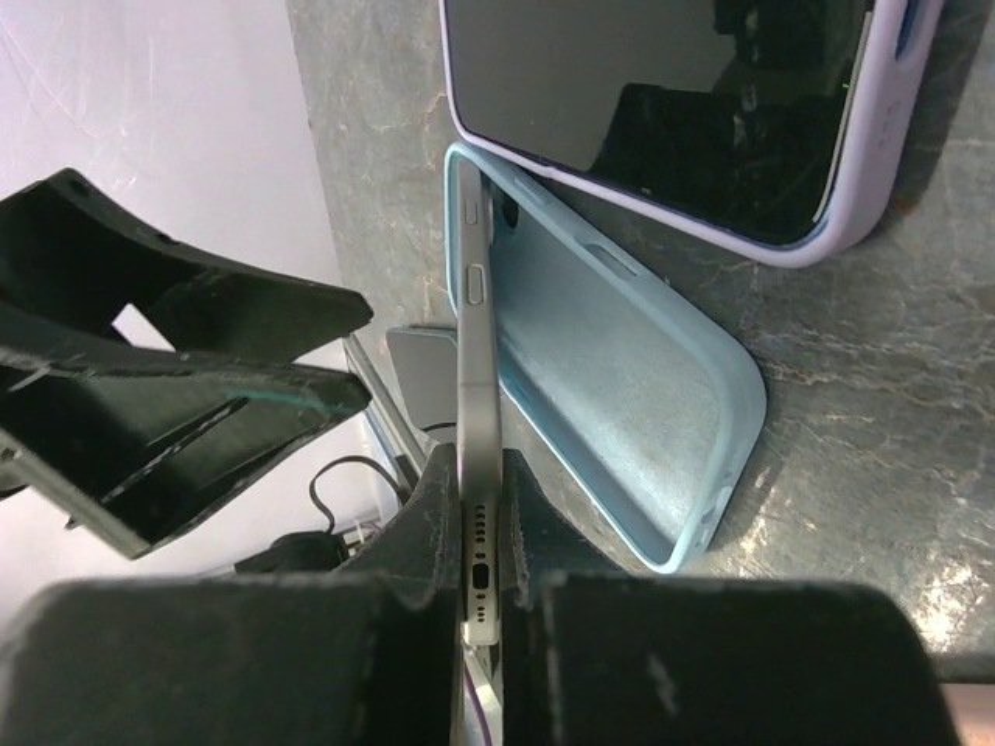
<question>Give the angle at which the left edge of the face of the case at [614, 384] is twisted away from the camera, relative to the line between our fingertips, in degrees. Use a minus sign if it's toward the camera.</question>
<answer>64</answer>
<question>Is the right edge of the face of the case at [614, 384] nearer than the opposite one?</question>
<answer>yes</answer>
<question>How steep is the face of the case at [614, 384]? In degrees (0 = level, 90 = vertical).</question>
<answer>1°</answer>
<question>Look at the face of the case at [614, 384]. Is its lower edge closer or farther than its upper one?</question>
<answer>farther</answer>
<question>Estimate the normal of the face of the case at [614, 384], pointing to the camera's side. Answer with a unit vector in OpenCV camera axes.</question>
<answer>[-0.89, 0.27, -0.36]</answer>
